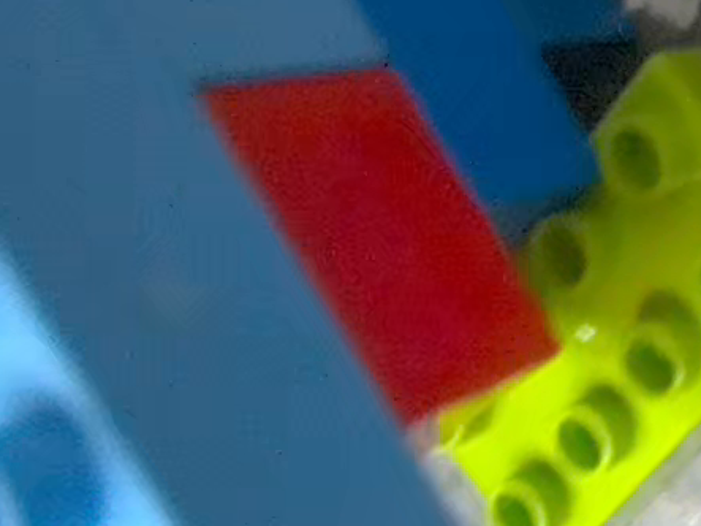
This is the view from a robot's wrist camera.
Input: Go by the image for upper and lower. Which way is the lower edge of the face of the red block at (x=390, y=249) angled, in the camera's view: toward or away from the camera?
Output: toward
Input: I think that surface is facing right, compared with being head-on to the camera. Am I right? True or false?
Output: true
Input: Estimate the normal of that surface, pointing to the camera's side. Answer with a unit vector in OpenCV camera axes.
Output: x=0.46, y=-0.43, z=-0.77
